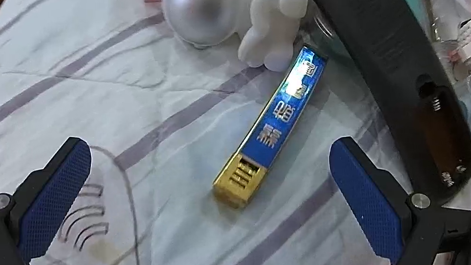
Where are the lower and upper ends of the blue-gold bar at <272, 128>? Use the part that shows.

<223, 202> and <316, 51>

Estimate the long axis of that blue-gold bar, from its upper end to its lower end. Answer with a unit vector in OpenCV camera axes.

(-0.54, 0.79, -0.31)

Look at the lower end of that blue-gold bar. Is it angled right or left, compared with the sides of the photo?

left

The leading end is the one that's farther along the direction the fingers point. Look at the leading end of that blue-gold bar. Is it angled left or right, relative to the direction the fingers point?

right

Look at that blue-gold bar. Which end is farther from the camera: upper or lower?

upper

